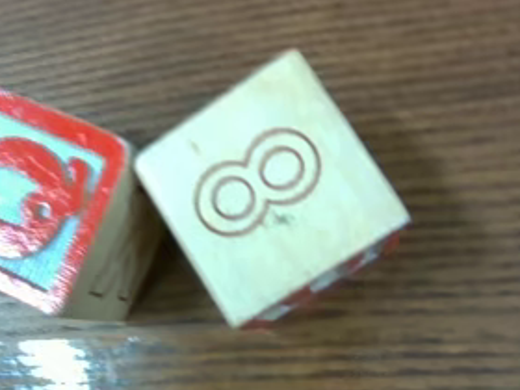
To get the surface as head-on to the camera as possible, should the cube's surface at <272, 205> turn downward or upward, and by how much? Turn it downward by 12°
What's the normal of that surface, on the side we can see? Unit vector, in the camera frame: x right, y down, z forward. (-0.12, -0.22, -0.97)
